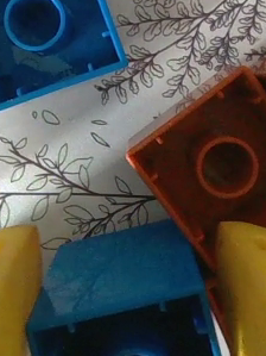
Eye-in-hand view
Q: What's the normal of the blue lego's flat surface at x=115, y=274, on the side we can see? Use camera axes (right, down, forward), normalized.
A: [-0.23, -0.96, -0.16]
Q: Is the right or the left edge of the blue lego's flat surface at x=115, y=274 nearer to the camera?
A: right
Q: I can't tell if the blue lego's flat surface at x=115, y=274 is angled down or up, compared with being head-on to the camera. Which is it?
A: up
